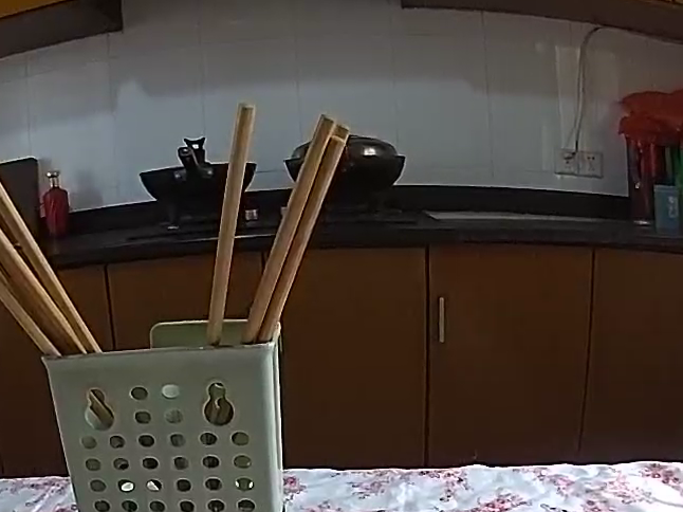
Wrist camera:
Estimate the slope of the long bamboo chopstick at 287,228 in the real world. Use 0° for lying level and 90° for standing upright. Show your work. Ends: lower 248,341; upper 329,116
Axis, upper to lower (right, down, forward): [-0.35, 0.85, 0.40]
Up: [-0.02, -1.00, -0.09]
Result: 61°
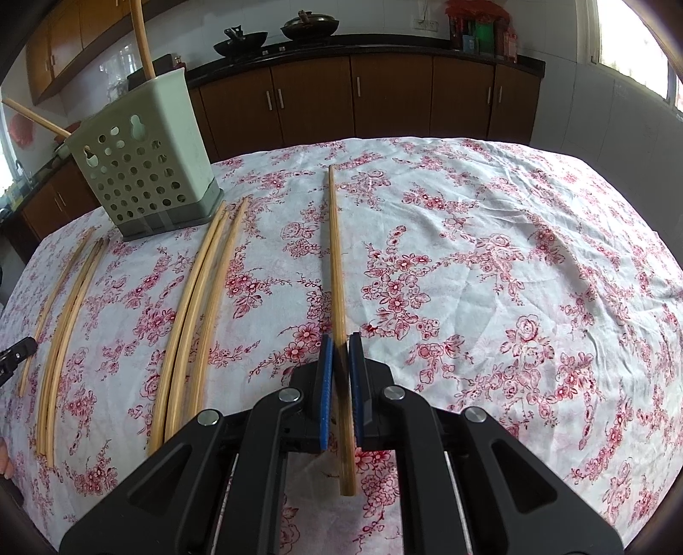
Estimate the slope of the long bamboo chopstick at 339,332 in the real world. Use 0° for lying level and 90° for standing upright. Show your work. Ends: upper 331,165; lower 349,496
Axis, lower to upper (right, down, forward): [-0.05, -0.76, 0.65]
Up: [-0.08, -0.65, -0.75]
Result: 1°
